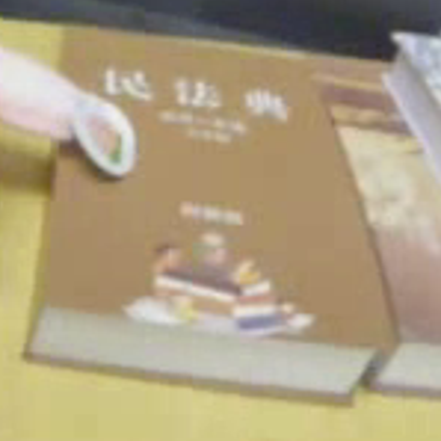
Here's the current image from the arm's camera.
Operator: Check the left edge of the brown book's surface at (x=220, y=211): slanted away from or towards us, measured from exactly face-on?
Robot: towards us
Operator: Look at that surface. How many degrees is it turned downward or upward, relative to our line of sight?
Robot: upward by 52°
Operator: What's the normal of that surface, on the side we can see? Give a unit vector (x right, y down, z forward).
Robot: x=0.27, y=-0.75, z=-0.60
